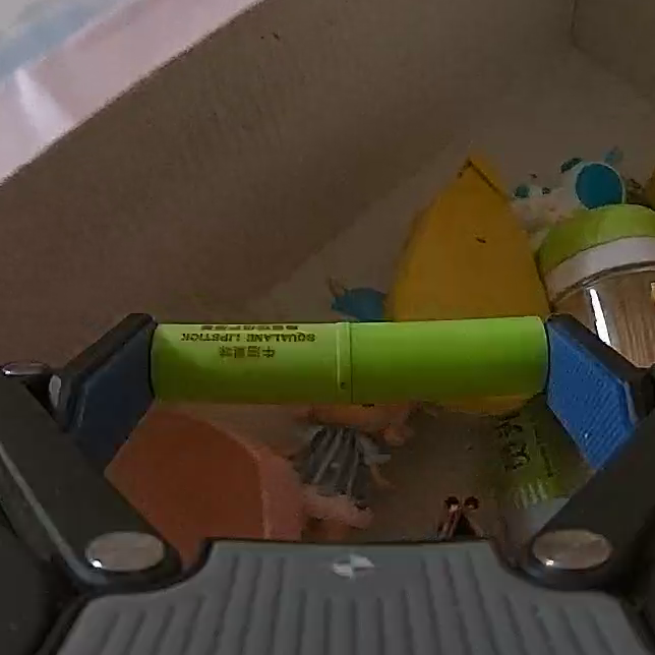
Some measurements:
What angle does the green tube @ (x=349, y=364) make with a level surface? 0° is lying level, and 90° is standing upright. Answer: 2 degrees
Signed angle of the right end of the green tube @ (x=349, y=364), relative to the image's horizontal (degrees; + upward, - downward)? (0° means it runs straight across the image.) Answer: 2
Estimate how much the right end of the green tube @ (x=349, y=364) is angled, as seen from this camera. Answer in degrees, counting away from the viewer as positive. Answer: 0
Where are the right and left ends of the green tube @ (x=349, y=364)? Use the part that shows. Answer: (x=547, y=353) and (x=151, y=365)
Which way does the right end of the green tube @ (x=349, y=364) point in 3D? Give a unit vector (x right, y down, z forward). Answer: [1.00, -0.03, -0.03]
